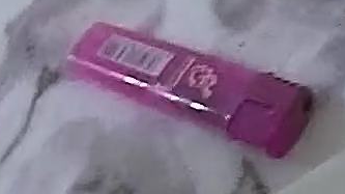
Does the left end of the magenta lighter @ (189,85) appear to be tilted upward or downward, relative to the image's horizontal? Upward.
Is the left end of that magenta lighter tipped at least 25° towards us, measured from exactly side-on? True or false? False.
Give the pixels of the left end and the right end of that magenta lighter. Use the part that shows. (75,38) and (304,133)
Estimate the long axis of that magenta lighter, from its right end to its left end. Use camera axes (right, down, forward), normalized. x=-0.73, y=-0.32, z=0.60
